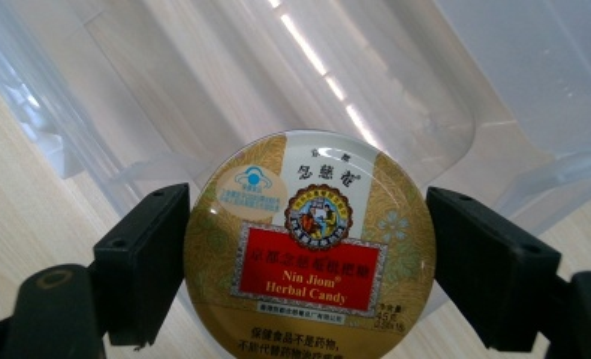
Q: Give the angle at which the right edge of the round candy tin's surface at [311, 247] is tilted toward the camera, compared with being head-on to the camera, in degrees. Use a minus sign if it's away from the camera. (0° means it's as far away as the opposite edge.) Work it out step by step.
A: Normal (right, down, forward): x=0.05, y=0.04, z=-1.00
Result: -6
